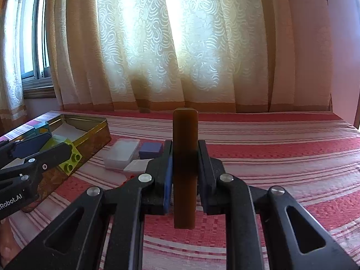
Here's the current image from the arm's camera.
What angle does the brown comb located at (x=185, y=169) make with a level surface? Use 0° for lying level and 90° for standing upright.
68°
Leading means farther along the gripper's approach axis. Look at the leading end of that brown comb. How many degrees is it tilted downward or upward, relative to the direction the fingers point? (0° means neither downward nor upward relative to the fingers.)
70° upward
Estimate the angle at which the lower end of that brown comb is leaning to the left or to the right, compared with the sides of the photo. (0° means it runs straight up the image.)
1° to the left
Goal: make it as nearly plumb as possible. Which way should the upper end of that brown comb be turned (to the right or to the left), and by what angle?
turn it 5° to the left
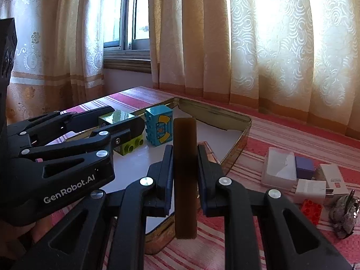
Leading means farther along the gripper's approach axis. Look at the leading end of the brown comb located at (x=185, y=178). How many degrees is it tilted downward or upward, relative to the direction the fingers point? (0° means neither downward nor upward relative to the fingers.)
60° upward
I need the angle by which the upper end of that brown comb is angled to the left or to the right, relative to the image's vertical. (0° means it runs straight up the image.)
2° to the left
